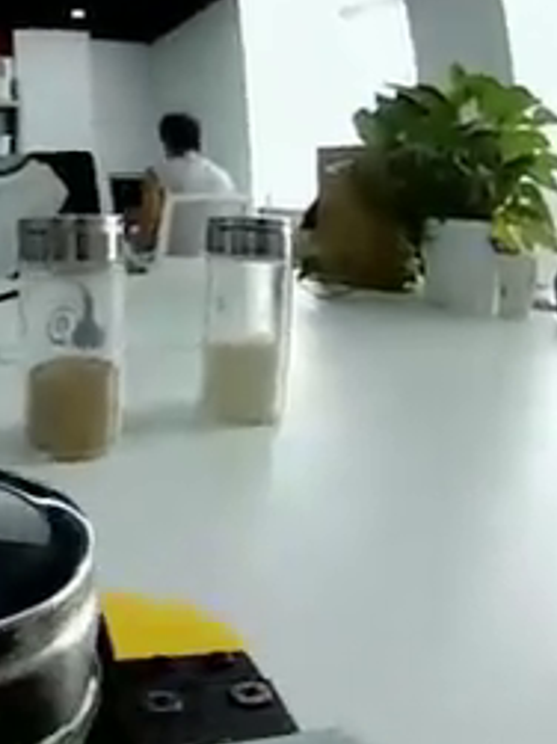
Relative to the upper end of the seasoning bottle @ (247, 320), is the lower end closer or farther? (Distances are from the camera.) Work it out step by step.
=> Ends: lower (239, 424); upper (249, 216)
Axis, upper to lower (right, down, forward): [-0.08, 0.96, 0.26]
Result: Farther
